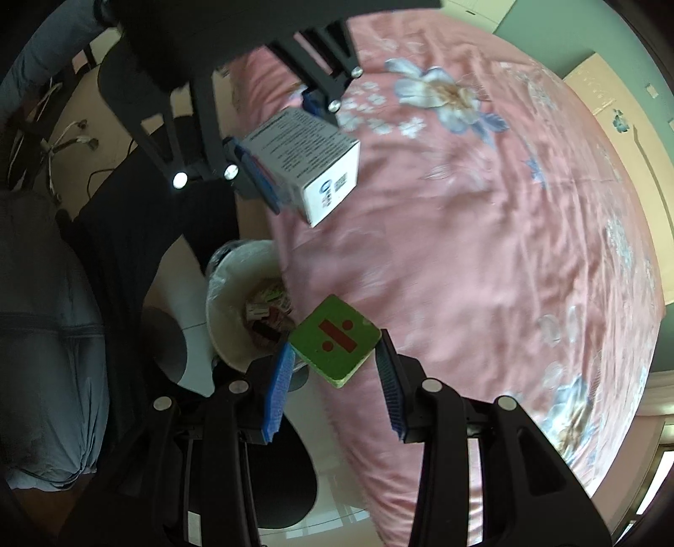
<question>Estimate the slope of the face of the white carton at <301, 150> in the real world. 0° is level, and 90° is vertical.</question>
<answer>11°</answer>
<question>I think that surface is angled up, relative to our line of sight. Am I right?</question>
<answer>yep</answer>
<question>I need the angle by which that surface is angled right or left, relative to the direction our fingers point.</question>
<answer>0°</answer>
